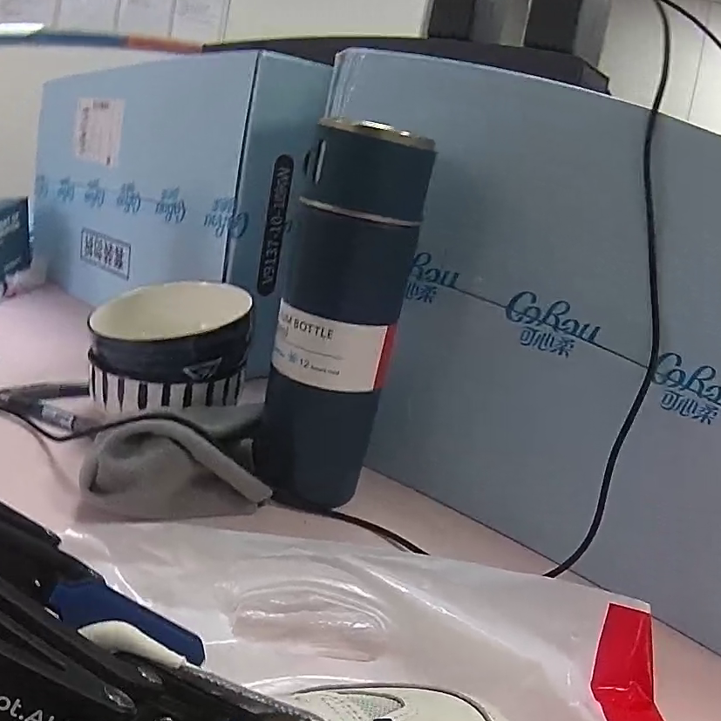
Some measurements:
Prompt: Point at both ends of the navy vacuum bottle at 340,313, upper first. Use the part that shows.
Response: 379,123 and 301,506

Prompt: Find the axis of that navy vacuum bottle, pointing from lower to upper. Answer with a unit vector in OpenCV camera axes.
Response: [0.21, -0.93, -0.30]

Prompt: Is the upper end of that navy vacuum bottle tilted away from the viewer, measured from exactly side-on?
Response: No.

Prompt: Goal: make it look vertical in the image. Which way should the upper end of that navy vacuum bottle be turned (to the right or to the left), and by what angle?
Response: Turn it 11 degrees to the left.

